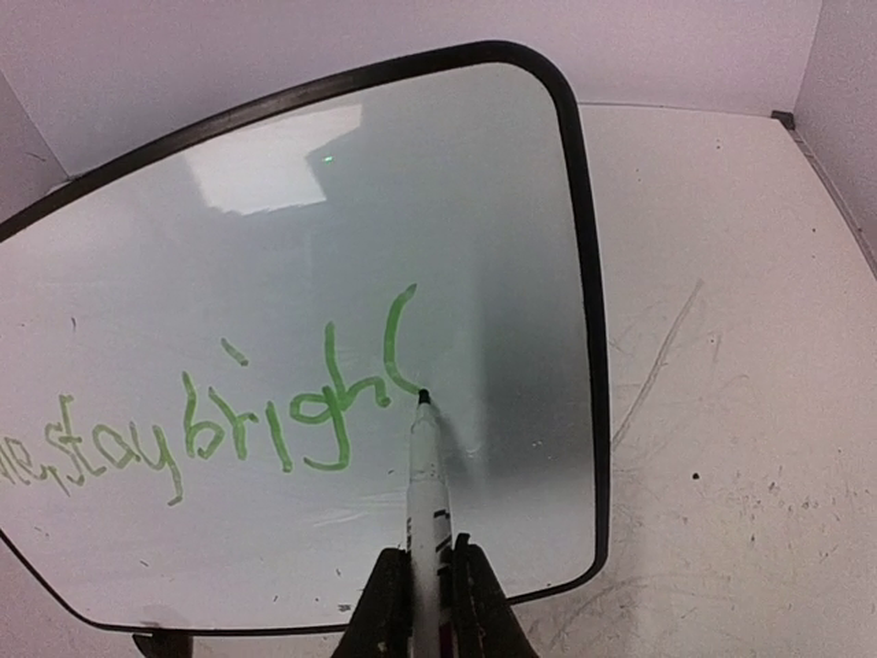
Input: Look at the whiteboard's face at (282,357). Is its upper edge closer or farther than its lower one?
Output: Closer
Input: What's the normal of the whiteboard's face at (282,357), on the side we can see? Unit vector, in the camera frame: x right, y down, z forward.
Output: [0.06, 0.40, -0.92]
